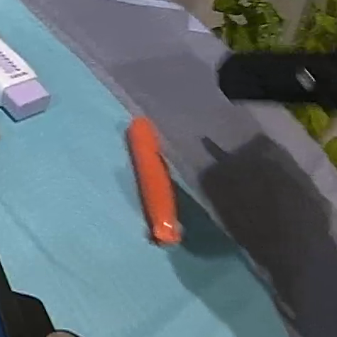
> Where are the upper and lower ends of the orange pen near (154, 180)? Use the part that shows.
(137, 116) and (167, 245)
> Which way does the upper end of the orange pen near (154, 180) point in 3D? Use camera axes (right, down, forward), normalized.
x=-0.23, y=-0.81, z=0.55
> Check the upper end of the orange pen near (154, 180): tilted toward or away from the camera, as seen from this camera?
Away
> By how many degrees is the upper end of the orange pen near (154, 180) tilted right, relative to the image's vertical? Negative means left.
-13
